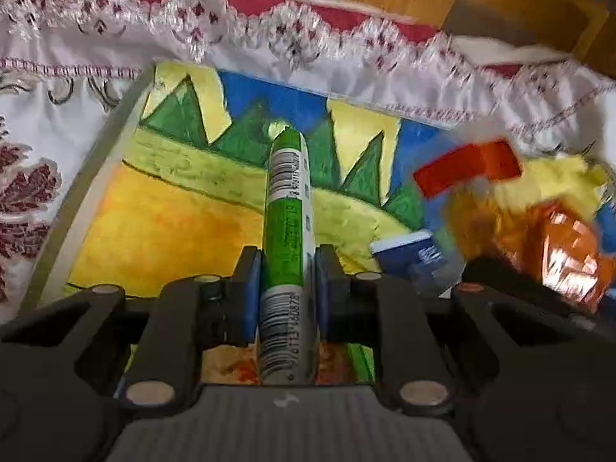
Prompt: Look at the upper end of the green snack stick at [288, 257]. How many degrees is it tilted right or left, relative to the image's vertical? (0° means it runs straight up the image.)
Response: 1 degree right

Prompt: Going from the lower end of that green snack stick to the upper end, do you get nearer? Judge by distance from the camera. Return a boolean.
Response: False

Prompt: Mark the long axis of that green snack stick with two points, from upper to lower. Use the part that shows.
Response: [290, 127] and [285, 386]

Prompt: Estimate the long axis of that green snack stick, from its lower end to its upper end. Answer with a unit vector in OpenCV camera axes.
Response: (-0.02, -0.75, 0.66)

